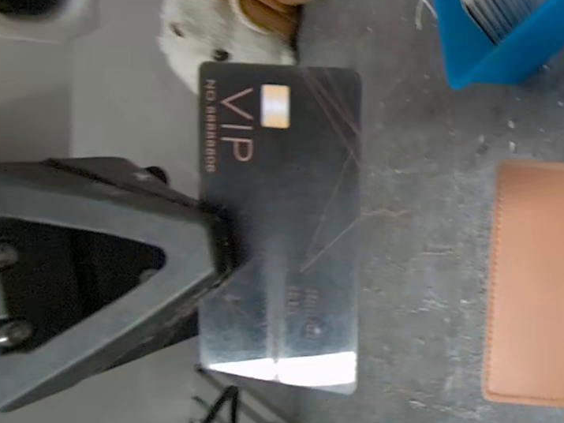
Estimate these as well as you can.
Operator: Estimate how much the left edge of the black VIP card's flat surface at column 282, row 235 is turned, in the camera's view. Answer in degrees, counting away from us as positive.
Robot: 40
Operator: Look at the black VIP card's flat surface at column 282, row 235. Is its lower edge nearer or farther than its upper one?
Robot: Farther
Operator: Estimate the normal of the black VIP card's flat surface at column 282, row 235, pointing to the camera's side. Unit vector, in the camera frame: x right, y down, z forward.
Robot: (-0.64, 0.15, -0.76)
